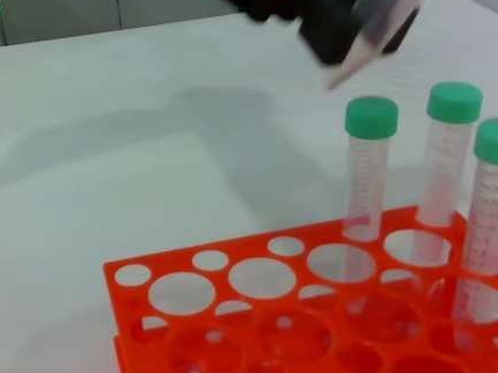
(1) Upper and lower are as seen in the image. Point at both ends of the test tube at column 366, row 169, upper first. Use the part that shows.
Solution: column 374, row 97 and column 359, row 241
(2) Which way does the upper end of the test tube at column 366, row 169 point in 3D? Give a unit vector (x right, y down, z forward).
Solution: [0.00, -0.81, -0.58]
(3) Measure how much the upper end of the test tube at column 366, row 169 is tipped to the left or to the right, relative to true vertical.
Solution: 1° left
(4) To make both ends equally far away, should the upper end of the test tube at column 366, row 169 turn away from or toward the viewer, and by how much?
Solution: Turn it 34° away from the viewer
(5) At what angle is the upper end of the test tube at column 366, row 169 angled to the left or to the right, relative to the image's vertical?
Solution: 6° right
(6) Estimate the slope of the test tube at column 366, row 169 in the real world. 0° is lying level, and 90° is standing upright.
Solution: 87°
